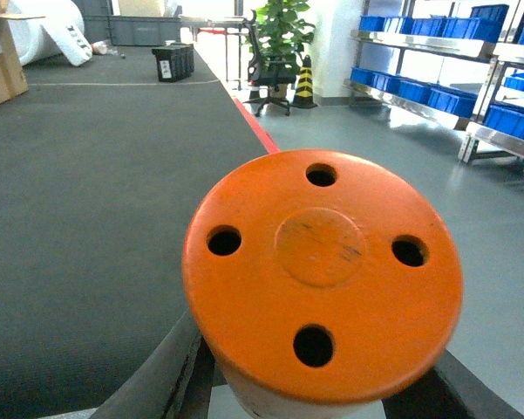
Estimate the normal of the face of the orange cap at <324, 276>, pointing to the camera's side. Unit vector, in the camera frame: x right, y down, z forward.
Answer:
[-0.03, -0.20, -0.98]
